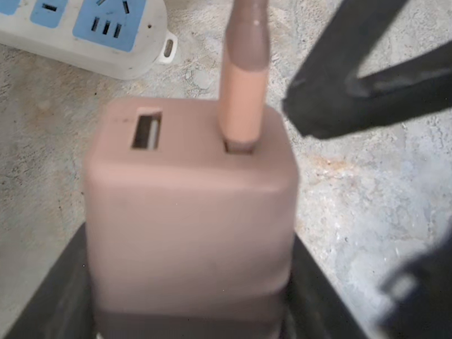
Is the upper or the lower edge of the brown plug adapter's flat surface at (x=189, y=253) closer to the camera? upper
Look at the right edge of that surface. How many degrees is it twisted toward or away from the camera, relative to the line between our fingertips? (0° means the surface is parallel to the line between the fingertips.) 2 deg toward
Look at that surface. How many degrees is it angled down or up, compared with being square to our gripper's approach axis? 11 deg up
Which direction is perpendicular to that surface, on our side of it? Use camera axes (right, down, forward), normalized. (0.08, 0.58, -0.81)
